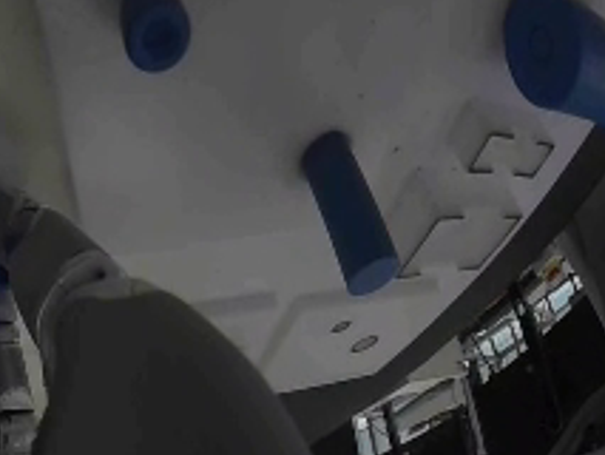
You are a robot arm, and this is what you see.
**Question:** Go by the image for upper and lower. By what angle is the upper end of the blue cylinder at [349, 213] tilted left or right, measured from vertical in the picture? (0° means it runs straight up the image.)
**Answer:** 22° left

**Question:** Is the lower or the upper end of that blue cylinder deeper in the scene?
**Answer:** Upper

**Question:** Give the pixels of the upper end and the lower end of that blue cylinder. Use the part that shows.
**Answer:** [317, 139] and [377, 289]

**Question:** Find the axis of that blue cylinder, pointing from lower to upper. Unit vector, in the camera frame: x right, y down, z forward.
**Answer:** (-0.34, -0.80, 0.50)

